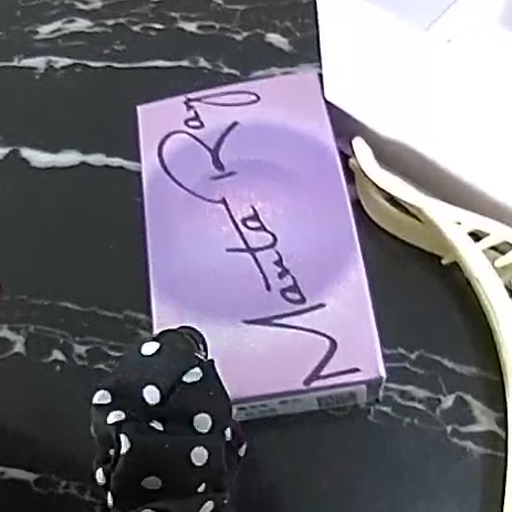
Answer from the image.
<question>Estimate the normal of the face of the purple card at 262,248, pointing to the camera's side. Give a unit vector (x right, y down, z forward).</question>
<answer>x=-0.14, y=-0.45, z=-0.88</answer>
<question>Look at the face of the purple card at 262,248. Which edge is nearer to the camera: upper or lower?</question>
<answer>lower</answer>
